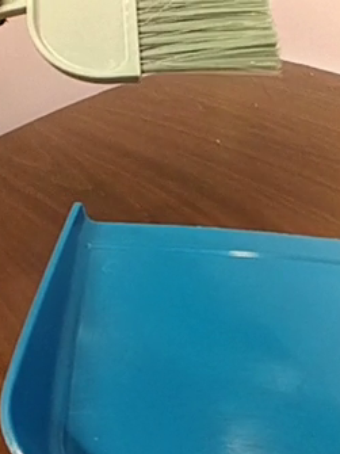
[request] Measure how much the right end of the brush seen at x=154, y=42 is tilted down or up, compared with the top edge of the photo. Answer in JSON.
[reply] {"direction": "up", "degrees": 1}
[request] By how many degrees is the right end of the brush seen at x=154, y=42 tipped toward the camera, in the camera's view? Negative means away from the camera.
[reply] 5
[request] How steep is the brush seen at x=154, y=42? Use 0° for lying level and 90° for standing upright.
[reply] 7 degrees.
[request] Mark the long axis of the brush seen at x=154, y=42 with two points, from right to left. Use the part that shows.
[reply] x=281, y=47 and x=27, y=50
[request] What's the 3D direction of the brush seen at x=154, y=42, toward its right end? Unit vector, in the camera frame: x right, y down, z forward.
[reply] [1.00, 0.01, -0.04]
